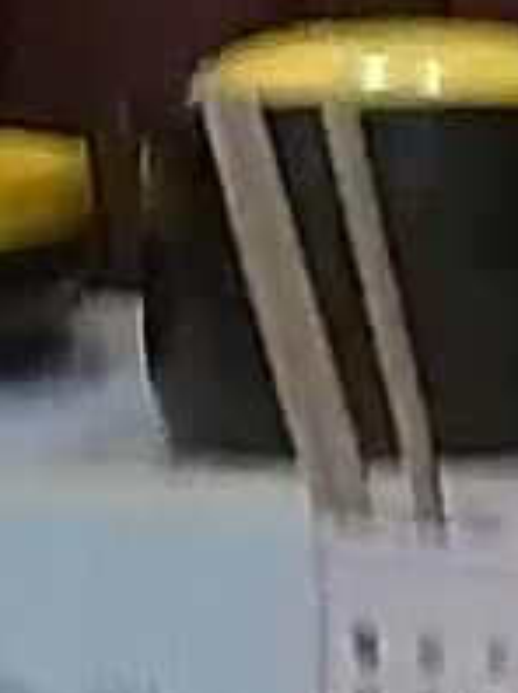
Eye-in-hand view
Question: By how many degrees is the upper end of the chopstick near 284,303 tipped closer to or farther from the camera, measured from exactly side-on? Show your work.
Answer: Ends: upper 223,83; lower 348,522
Axis, lower to upper (right, down, forward): [-0.29, -0.96, -0.01]
Result: 0°.

